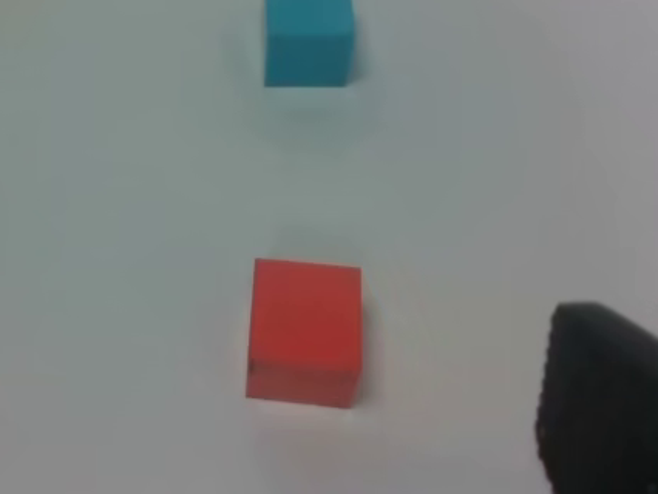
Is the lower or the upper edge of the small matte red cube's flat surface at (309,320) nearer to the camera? the lower edge
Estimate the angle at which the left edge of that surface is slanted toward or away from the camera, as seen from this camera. toward the camera by 6°
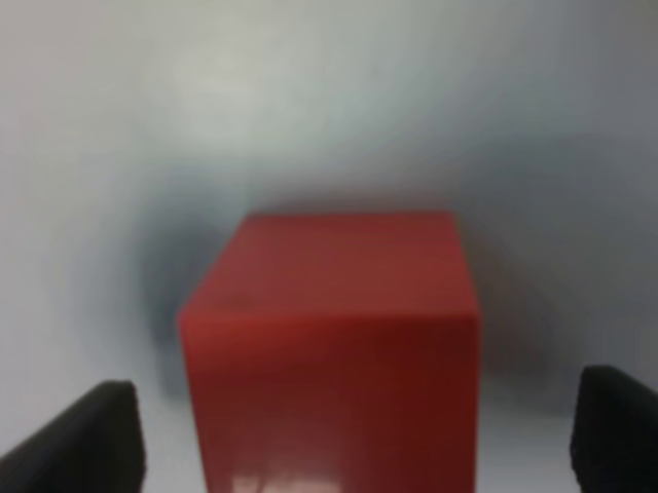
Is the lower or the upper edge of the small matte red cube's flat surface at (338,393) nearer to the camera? the upper edge
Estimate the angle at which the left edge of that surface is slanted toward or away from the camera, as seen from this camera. away from the camera by 3°
